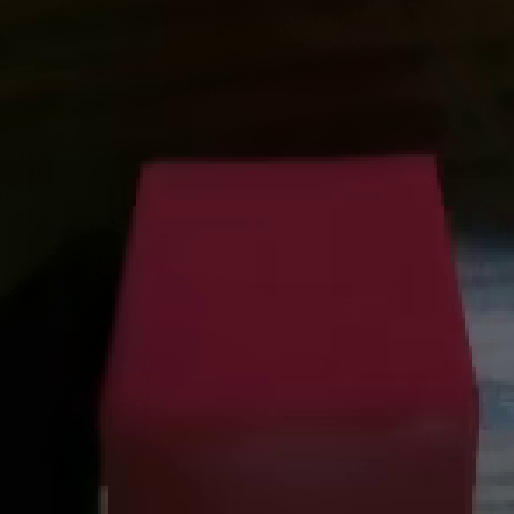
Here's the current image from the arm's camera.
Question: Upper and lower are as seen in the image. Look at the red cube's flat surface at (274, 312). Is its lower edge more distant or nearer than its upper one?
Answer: Nearer.

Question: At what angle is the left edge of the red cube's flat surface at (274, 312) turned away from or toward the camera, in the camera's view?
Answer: Away from the camera by 1 degree.

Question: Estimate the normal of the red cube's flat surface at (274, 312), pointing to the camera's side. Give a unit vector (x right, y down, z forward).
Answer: (-0.02, -0.72, -0.69)

